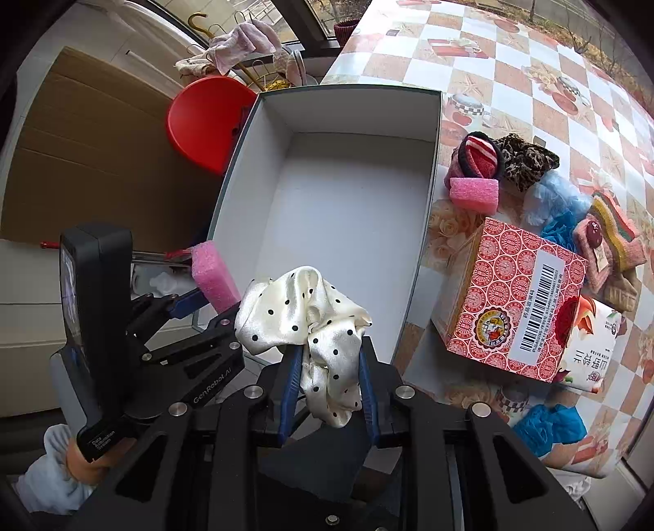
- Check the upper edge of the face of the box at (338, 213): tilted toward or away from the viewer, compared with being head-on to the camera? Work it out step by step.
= Normal (right, down, forward): [-0.33, -0.08, -0.94]
Result: Away
